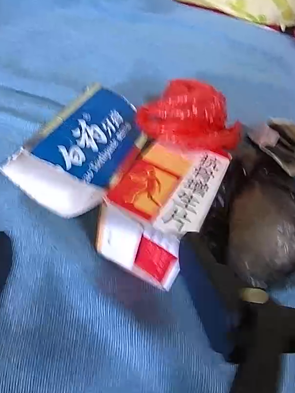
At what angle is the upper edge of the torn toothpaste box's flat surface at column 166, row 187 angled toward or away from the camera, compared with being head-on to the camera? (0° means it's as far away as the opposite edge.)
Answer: away from the camera by 45°
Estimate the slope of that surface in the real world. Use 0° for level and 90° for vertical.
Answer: 7°
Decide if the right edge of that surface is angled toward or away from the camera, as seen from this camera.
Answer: away from the camera
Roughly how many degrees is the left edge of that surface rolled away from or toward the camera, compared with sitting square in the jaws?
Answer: toward the camera by 1°
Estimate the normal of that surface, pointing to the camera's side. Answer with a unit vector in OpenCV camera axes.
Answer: (0.16, -0.67, -0.72)
